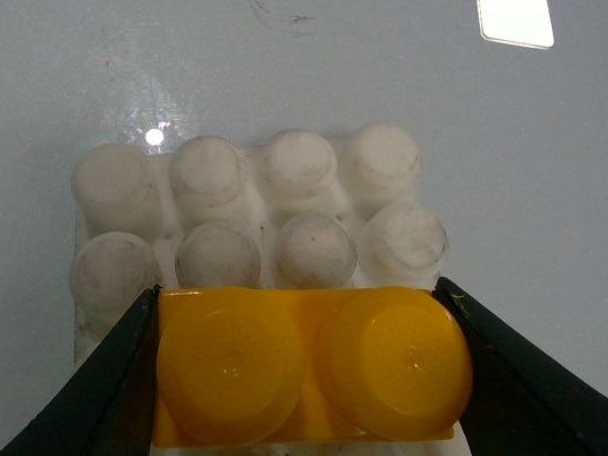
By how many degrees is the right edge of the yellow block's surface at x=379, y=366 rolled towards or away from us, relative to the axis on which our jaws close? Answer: 4° away
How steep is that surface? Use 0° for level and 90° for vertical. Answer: 5°
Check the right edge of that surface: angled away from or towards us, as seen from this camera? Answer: away
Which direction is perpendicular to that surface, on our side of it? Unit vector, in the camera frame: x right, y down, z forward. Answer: x=0.21, y=-0.26, z=-0.94
